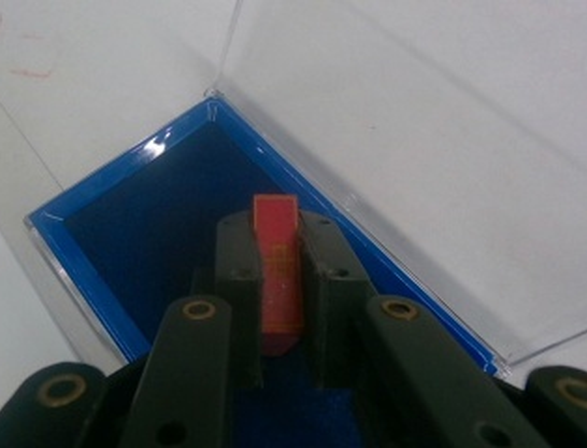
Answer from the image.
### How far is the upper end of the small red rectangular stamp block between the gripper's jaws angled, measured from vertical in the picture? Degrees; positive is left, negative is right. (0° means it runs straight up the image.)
3

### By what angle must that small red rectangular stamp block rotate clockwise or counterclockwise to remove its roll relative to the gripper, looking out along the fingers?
Turn it 1 deg clockwise

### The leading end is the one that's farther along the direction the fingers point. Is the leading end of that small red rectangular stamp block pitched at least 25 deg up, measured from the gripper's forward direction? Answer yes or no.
Yes

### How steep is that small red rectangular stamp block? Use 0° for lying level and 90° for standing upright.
2 deg

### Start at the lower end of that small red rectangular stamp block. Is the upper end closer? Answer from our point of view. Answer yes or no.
No

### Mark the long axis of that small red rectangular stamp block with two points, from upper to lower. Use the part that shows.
(275,193) and (285,355)

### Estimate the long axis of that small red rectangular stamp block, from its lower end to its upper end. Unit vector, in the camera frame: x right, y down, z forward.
x=-0.07, y=-0.90, z=0.44

